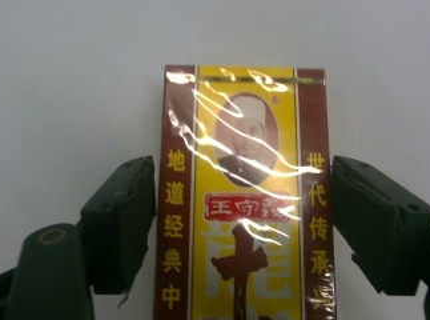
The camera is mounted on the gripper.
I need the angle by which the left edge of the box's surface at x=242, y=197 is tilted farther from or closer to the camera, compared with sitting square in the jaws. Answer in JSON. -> {"direction": "closer", "degrees": 1}
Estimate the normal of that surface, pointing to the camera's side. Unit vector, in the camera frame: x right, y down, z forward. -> x=0.02, y=-0.14, z=-0.99
